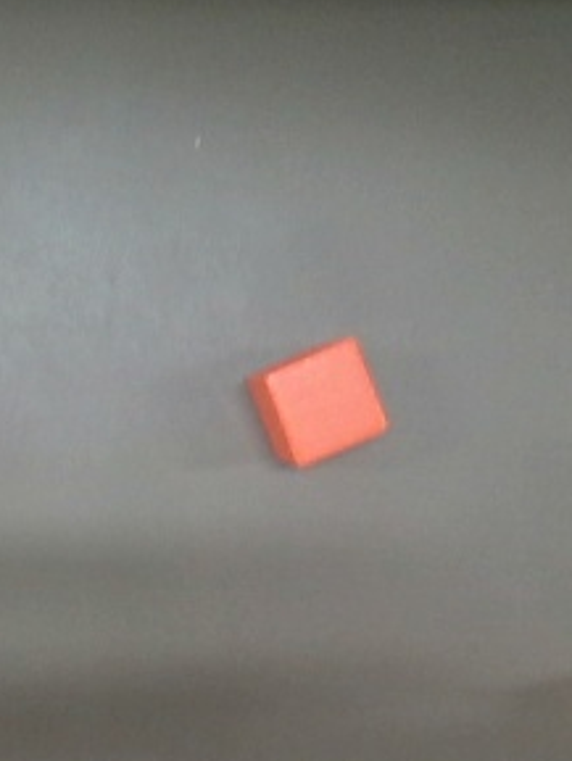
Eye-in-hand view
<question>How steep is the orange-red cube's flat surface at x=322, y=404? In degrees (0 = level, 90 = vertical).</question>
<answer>2 degrees</answer>
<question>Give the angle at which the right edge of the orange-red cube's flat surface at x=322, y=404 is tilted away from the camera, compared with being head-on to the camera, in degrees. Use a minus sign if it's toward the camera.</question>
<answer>13</answer>
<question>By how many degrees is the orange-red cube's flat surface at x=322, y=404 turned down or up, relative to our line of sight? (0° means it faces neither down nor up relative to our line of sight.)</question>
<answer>0 degrees</answer>
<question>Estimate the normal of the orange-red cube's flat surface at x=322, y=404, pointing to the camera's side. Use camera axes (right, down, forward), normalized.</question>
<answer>[0.19, -0.03, -0.98]</answer>
